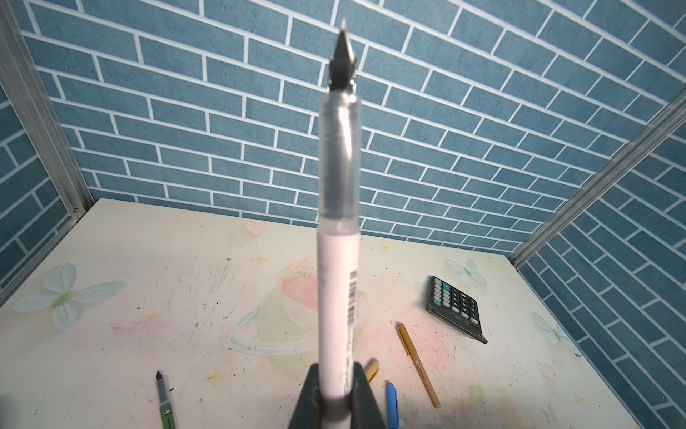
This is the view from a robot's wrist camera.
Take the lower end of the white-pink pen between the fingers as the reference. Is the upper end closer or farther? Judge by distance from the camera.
closer

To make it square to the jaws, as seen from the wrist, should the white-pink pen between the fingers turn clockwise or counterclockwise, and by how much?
turn it counterclockwise by 1 deg

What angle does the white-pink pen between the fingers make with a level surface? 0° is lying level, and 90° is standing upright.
60 deg

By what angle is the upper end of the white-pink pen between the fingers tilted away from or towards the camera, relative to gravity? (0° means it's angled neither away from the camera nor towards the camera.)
away by 22 deg

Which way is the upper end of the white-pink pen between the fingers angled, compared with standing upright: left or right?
left

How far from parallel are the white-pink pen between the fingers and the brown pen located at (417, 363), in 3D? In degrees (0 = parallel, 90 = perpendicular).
59 deg

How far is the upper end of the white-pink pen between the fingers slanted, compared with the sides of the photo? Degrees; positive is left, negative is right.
-1

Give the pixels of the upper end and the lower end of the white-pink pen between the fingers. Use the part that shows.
(341, 20) and (332, 428)

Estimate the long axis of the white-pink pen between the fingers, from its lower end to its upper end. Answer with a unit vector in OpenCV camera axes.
x=0.03, y=-0.98, z=-0.20

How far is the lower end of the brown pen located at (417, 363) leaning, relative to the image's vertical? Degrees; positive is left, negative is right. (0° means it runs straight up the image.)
-25

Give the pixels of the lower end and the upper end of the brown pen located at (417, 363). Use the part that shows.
(438, 408) and (399, 324)

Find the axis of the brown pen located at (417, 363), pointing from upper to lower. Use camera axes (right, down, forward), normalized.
x=0.34, y=0.67, z=-0.66

